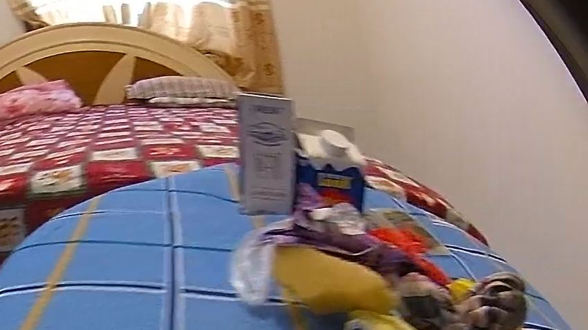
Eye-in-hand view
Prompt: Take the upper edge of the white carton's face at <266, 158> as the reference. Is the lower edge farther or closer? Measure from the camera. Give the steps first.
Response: Normal (right, down, forward): [0.23, 0.16, -0.96]
Result: farther

